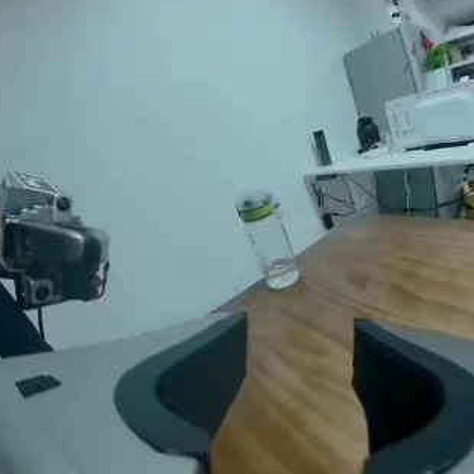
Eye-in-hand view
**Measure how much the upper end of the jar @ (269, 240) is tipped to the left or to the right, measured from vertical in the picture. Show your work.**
Ends: upper (251, 192); lower (288, 287)
Result: 21 deg left

